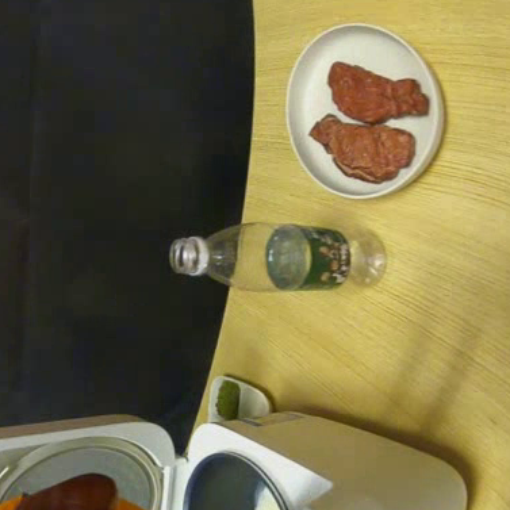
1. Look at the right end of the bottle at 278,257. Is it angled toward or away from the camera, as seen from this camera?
away
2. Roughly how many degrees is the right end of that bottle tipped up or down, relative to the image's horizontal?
2° down
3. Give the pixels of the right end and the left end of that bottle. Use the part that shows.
384,261 and 171,255
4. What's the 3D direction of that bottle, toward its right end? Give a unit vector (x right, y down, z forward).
(0.89, 0.01, 0.45)
